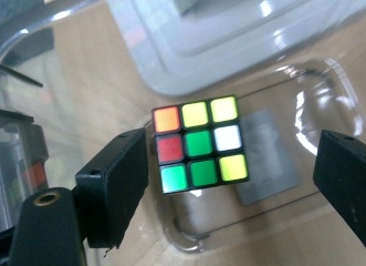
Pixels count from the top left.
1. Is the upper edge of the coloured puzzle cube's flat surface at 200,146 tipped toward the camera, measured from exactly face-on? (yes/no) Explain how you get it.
Normal (right, down, forward): x=-0.24, y=-0.21, z=-0.95
Result: No
